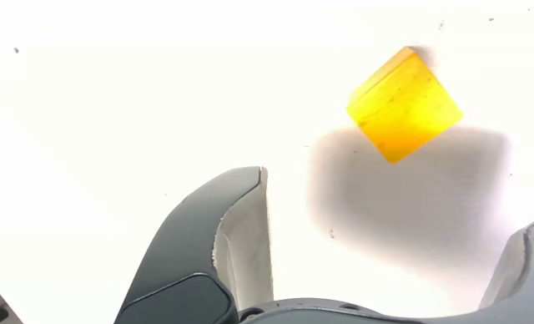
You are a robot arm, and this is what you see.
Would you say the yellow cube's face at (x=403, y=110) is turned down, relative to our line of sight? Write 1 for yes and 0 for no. 1
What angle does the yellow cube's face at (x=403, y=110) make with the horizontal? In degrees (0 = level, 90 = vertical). 2°
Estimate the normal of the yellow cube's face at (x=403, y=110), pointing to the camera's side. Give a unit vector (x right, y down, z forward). (-0.25, 0.33, -0.91)
